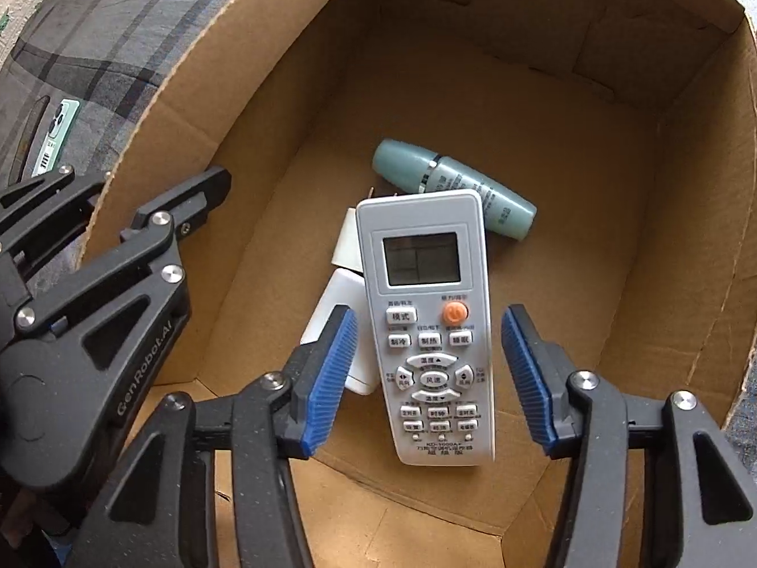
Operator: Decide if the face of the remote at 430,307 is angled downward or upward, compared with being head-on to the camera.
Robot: downward
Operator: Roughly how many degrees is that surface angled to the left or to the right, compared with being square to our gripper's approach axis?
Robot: to the left by 7 degrees
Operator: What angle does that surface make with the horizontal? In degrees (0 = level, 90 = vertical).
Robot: 21 degrees
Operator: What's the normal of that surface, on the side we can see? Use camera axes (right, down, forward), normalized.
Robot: (-0.26, 0.29, -0.92)
